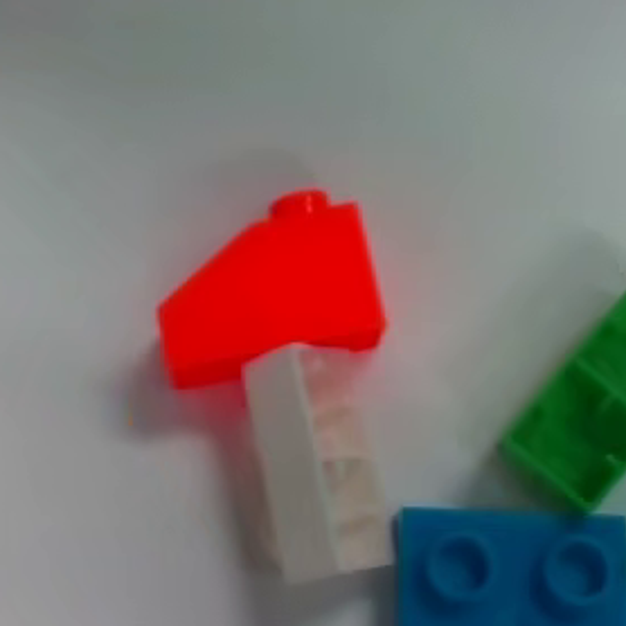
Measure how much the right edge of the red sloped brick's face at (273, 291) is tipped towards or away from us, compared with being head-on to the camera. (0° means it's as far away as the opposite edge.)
towards by 4 deg
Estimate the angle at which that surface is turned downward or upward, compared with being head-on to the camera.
up by 12 deg
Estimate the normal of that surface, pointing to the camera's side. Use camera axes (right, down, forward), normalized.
x=-0.03, y=-0.19, z=-0.98
